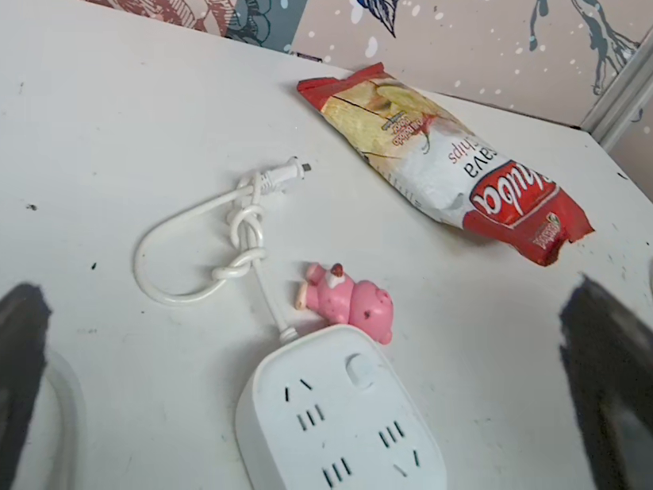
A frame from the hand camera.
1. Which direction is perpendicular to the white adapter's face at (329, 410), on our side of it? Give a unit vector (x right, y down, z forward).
x=0.42, y=-0.63, z=-0.65
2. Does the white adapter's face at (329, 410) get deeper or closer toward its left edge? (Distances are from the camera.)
closer
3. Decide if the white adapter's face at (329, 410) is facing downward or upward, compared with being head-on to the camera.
upward
